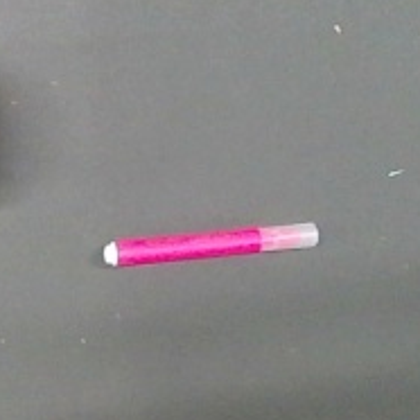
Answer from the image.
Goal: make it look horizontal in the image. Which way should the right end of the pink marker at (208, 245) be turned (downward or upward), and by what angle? Turn it 6° downward.
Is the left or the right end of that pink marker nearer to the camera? The left end.
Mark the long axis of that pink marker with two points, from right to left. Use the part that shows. (317, 235) and (104, 255)
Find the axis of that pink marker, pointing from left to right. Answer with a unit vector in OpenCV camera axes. (0.97, -0.08, 0.24)
